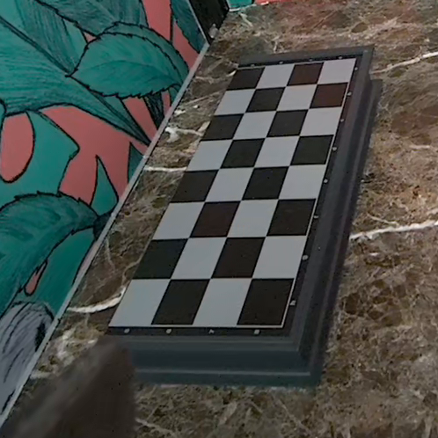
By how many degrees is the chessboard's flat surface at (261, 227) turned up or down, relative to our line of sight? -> up by 40 degrees
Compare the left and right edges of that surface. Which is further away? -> left
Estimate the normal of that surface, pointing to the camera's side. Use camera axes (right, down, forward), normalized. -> (-0.39, -0.62, -0.68)
